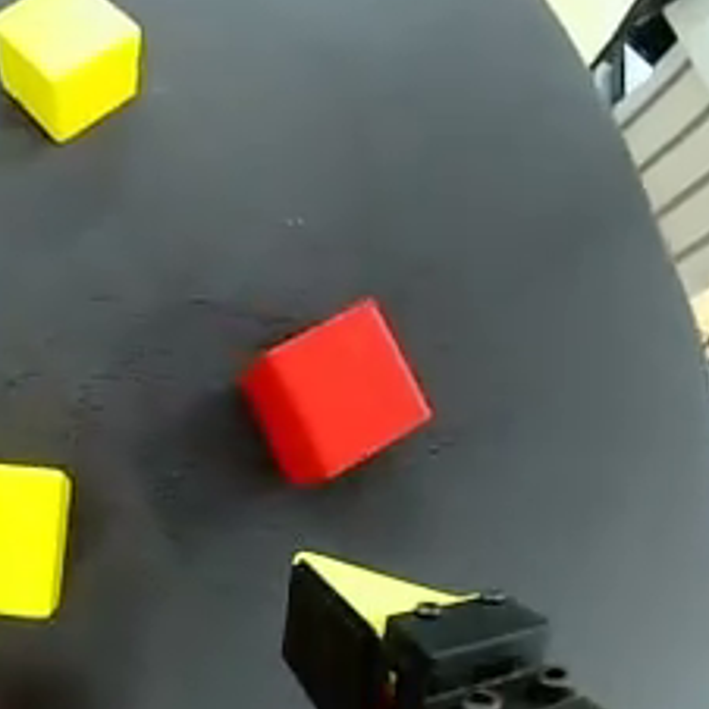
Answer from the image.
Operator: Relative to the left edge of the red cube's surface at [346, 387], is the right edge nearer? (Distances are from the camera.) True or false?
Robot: False.
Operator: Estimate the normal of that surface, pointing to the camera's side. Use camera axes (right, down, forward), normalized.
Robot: [0.37, -0.26, -0.89]
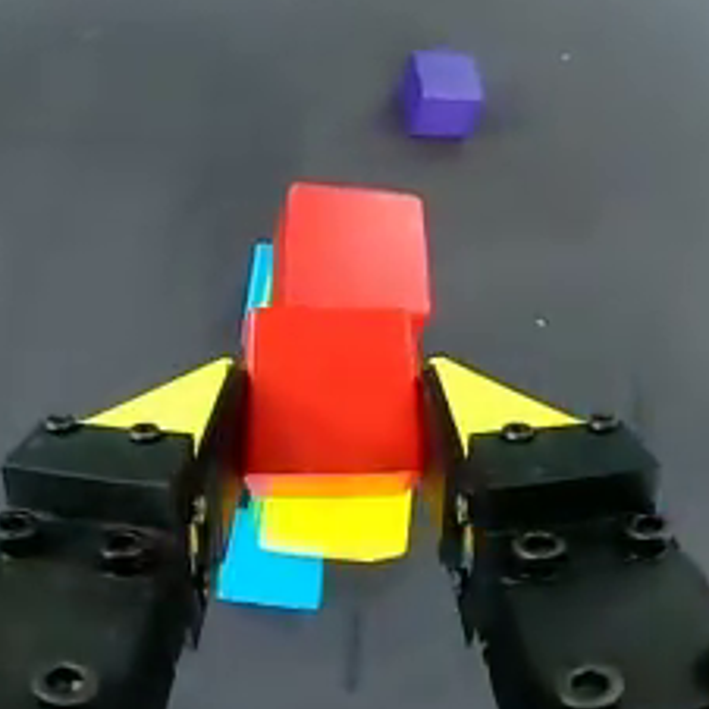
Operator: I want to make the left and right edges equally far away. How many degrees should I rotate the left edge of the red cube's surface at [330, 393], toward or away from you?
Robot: Turn it 3° away from me.
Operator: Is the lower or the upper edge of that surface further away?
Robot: The upper edge.
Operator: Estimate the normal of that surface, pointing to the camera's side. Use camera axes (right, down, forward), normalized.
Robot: [0.09, -0.33, -0.94]
